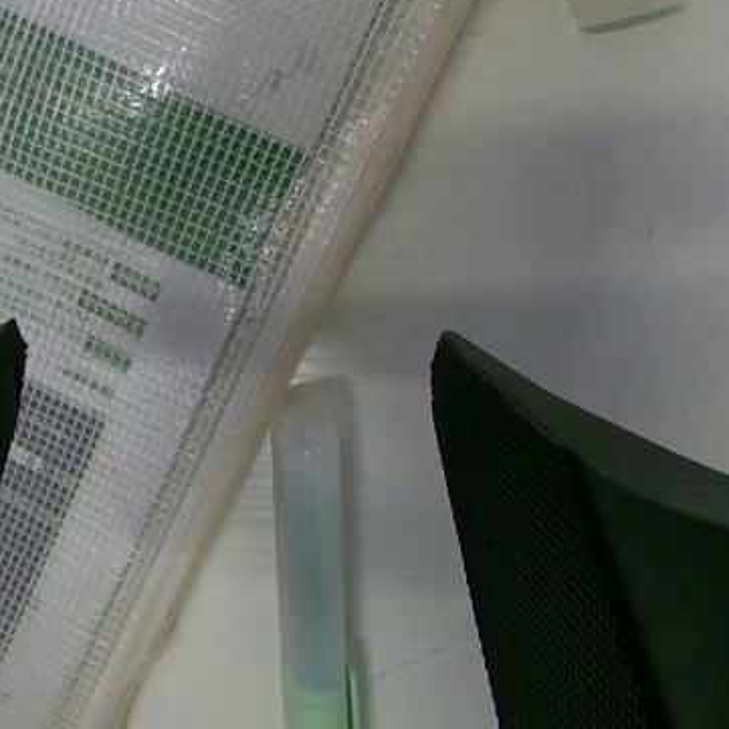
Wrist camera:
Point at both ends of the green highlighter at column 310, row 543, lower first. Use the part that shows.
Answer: column 313, row 728 and column 307, row 380
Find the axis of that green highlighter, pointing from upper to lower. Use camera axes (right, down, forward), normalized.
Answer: (0.00, 0.96, 0.28)
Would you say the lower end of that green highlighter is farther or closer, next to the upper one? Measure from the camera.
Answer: farther
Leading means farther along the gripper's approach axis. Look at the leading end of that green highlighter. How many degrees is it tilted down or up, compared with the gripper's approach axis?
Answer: 47° up
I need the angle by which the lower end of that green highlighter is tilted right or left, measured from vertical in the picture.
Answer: 1° right
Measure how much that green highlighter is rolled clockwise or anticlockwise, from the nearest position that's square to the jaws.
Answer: 3° anticlockwise
